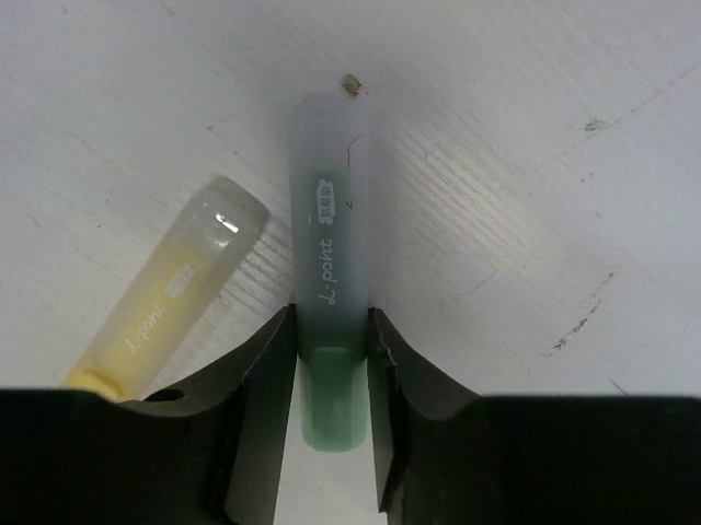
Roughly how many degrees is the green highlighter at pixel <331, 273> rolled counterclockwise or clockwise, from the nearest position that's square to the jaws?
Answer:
1 deg counterclockwise.
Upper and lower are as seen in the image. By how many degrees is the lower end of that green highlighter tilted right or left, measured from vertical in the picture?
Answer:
1 deg right.
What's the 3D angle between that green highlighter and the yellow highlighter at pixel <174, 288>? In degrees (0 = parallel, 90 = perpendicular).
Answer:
37 deg.
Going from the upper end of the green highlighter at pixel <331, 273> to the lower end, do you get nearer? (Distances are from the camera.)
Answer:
No.
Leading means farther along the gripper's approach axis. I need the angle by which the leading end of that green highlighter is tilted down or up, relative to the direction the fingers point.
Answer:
55 deg up.
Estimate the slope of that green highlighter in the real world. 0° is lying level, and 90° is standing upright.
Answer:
4 deg.
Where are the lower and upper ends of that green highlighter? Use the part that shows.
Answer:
<333, 451> and <329, 96>
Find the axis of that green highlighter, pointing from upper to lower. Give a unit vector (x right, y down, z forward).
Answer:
x=0.00, y=0.97, z=0.26
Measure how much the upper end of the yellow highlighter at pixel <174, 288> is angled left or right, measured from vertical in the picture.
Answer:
35 deg right.
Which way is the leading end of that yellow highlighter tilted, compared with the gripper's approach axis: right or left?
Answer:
Right.
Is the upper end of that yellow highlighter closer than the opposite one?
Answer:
Yes.
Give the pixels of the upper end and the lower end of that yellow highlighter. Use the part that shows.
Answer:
<243, 189> and <96, 402>
